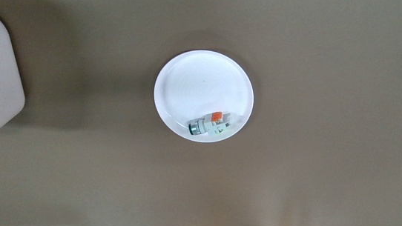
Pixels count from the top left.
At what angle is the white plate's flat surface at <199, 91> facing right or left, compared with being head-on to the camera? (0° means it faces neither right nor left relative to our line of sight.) 6° left.
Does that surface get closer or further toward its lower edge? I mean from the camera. Further.
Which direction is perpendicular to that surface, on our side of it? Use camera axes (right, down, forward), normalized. (-0.09, 0.42, -0.90)
